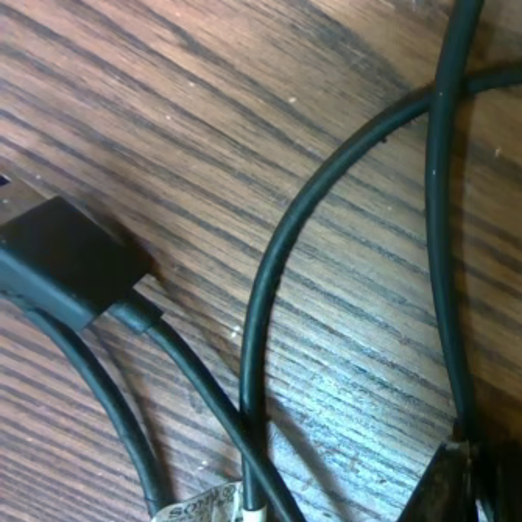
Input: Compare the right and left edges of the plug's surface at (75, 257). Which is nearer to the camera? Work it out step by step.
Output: Normal (right, down, forward): x=0.52, y=-0.37, z=-0.77
Result: Left
